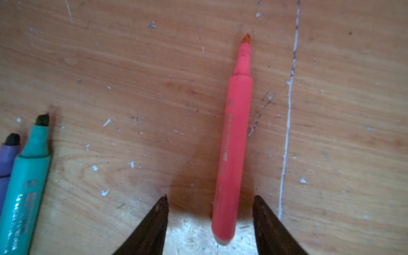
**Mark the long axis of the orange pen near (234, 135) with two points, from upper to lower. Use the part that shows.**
(246, 33) and (222, 244)

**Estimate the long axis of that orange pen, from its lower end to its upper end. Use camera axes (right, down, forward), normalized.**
(0.13, -0.99, -0.02)

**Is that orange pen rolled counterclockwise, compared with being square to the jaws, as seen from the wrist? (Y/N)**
N

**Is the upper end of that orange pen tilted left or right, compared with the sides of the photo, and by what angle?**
right by 7°

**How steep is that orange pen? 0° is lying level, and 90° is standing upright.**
2°

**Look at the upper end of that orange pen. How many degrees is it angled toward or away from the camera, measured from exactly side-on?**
toward the camera by 4°

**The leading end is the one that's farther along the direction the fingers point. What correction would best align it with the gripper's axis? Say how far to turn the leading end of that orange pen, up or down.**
turn it down by 63°

